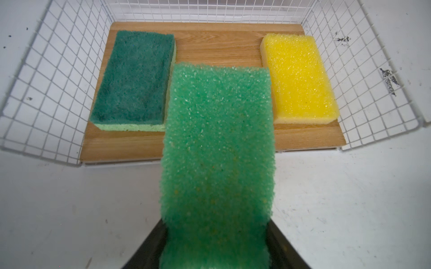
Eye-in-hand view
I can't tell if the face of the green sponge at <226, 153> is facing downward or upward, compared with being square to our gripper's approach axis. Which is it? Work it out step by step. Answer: Normal (right, down, forward): (0.07, -0.30, -0.95)
Fingers: (-0.02, -0.47, 0.88)
Result: Up.
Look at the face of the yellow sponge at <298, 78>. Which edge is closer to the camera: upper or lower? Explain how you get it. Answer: Normal (right, down, forward): (0.06, -0.34, -0.94)
Result: Lower.
